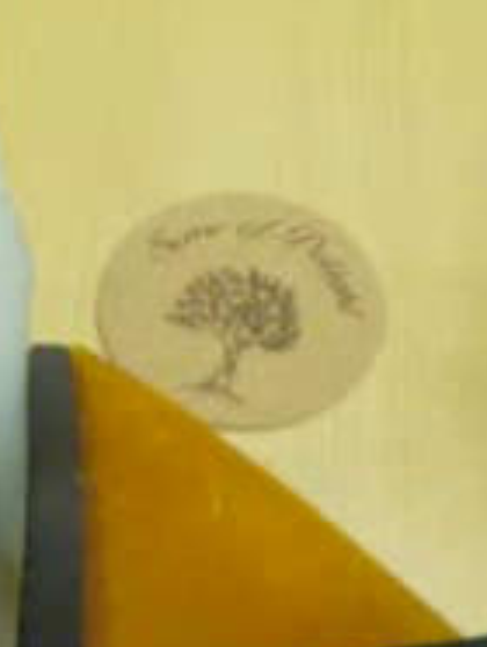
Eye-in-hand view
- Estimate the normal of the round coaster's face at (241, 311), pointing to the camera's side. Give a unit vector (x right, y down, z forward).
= (0.15, -0.39, -0.91)
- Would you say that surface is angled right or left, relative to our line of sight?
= right
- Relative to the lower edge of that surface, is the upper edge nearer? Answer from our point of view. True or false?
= false
